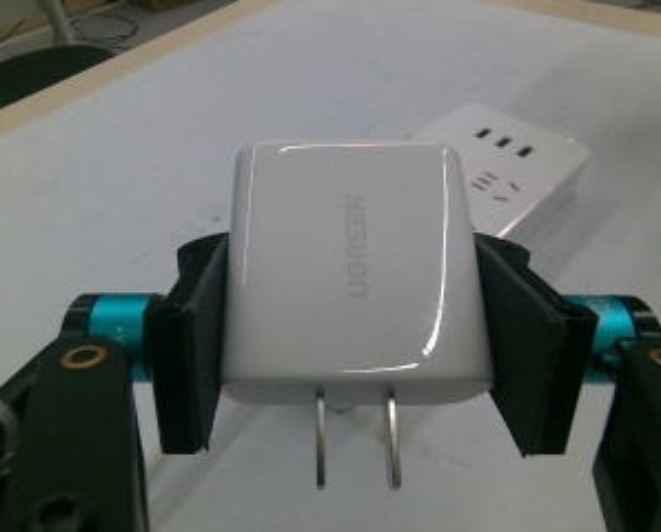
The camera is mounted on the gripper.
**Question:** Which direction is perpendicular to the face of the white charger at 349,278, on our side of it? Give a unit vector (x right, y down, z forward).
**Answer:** (0.03, -0.42, -0.91)

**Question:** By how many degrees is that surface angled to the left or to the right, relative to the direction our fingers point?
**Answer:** 2 degrees to the left

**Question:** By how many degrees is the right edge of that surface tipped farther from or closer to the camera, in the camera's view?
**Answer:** 4 degrees farther from the camera

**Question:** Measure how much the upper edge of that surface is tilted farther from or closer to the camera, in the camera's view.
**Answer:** 24 degrees farther from the camera

